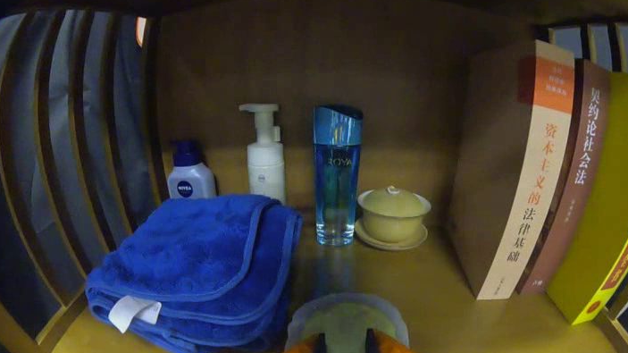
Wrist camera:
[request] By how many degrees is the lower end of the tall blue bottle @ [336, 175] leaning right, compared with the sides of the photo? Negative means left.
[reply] -1
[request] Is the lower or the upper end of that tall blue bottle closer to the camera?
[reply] Upper
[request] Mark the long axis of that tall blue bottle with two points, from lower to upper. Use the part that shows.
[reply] [335, 246] and [337, 104]
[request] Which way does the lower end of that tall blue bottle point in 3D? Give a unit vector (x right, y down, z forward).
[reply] (0.02, 0.93, 0.38)
